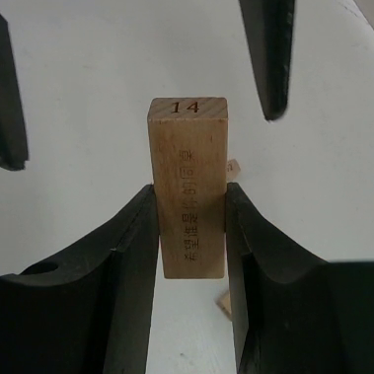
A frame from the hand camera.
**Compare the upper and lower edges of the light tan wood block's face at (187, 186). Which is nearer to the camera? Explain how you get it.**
Normal (right, down, forward): (-0.03, 0.61, -0.79)
Result: the upper edge

